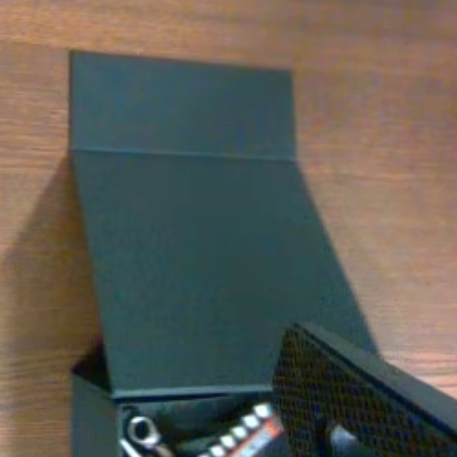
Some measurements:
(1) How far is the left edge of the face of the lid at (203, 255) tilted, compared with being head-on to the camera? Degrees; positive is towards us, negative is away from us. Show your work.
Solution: Normal (right, down, forward): x=0.46, y=-0.48, z=-0.75
Result: 29
